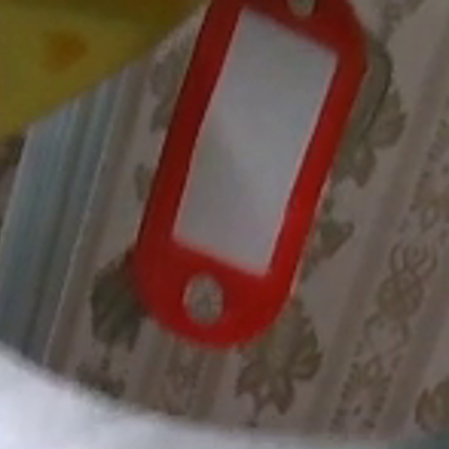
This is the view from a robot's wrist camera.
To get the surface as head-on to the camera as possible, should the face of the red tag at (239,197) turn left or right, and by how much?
Turn it left by 11°
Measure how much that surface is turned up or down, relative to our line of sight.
Up by 2°
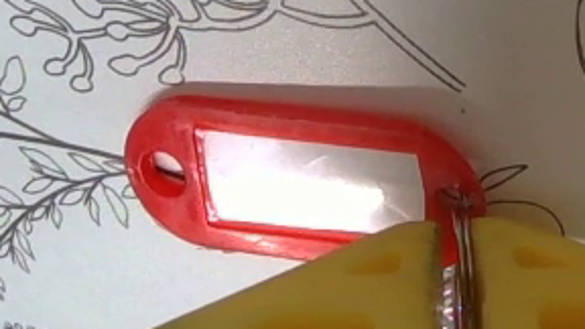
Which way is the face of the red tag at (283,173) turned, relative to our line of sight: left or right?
Left
